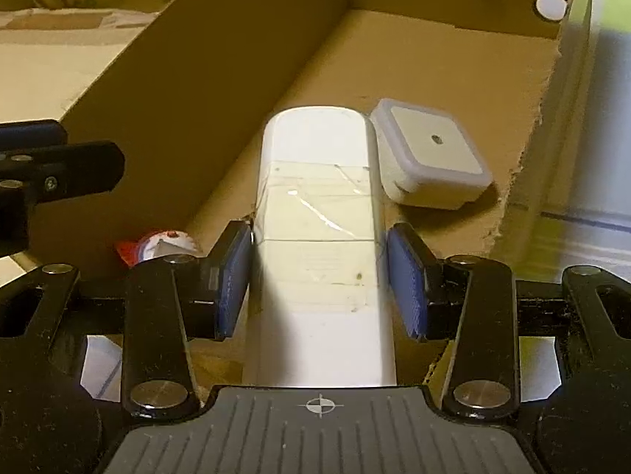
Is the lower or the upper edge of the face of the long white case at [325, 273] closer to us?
the lower edge

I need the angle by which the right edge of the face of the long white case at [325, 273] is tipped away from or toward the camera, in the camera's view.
away from the camera by 1 degree

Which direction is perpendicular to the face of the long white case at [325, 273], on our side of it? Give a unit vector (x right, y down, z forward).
x=0.00, y=-0.46, z=-0.89

